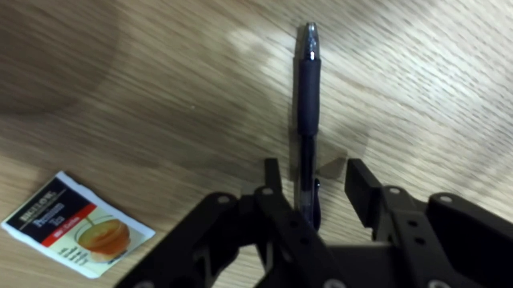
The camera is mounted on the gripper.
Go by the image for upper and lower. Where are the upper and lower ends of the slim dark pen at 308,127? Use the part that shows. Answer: 310,22 and 306,228
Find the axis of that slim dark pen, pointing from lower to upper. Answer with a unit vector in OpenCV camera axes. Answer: [-0.07, -0.88, -0.48]
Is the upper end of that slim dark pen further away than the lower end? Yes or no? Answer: No
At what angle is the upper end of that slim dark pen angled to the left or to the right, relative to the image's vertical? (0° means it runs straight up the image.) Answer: Right by 1 degree
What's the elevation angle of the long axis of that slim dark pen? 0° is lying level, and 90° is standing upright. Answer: 0 degrees
